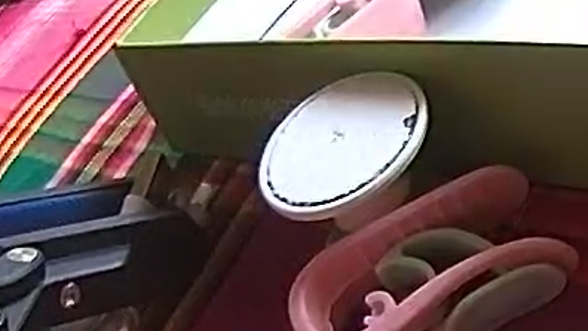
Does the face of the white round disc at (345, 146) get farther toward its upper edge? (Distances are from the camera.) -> Yes
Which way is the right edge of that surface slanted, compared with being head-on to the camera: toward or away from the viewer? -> Toward
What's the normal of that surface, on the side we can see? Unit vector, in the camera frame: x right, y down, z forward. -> (-0.45, -0.68, -0.57)
